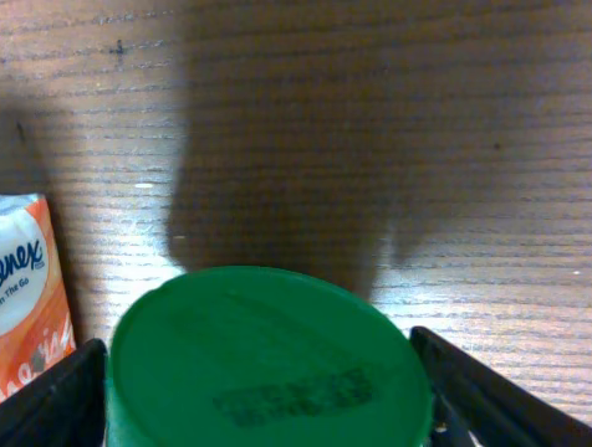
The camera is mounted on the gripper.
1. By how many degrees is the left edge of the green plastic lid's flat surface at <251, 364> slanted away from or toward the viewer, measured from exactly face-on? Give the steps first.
Normal (right, down, forward): [0.12, -0.83, -0.54]
Result: toward the viewer by 4 degrees
